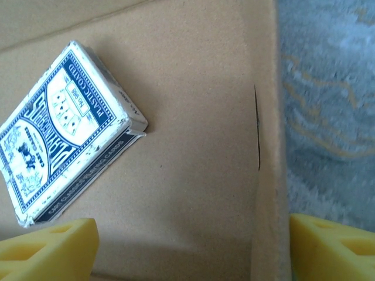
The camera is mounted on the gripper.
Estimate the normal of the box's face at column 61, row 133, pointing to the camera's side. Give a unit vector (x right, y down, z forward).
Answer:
x=-0.35, y=-0.10, z=-0.93
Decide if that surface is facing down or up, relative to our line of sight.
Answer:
Up.
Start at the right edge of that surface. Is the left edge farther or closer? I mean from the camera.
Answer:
Farther.
